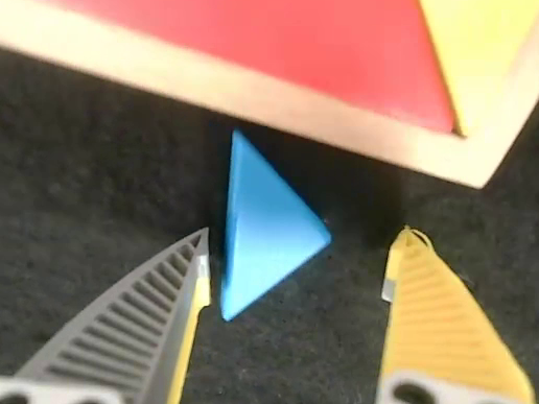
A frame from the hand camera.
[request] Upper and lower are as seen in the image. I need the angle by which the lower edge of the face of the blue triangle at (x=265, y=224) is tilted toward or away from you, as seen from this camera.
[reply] 26 degrees away from me.
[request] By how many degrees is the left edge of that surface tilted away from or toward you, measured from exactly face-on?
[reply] 6 degrees toward me.
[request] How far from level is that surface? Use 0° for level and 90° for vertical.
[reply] 9 degrees.
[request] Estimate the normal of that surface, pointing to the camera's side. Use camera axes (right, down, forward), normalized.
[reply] x=0.11, y=0.39, z=-0.91
